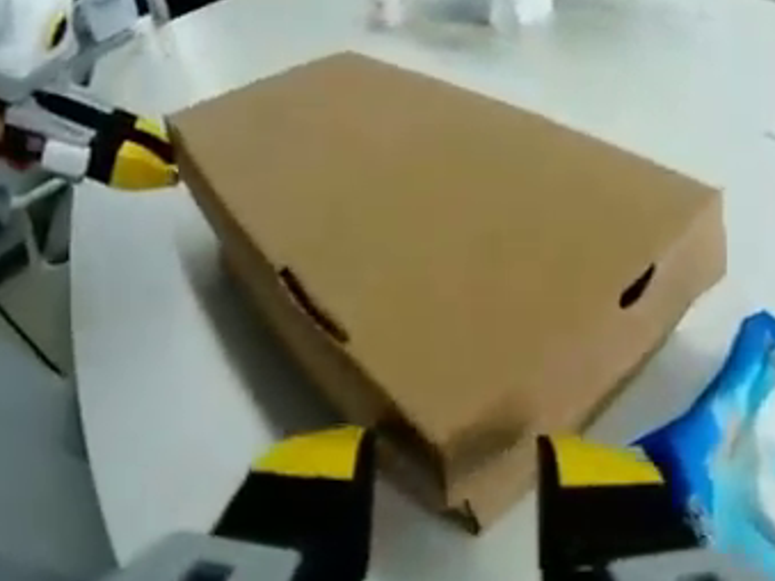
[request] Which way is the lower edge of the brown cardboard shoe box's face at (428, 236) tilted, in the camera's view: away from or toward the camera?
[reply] Toward.
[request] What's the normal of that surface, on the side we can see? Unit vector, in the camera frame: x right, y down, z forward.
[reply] x=-0.19, y=-0.66, z=-0.73
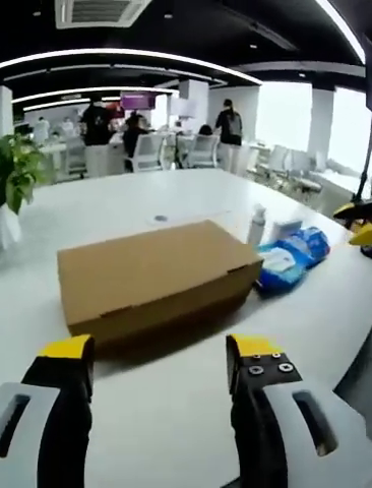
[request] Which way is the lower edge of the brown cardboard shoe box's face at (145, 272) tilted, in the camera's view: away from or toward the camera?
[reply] Toward.
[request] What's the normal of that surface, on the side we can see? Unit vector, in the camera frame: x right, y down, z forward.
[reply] x=0.08, y=-0.84, z=-0.53
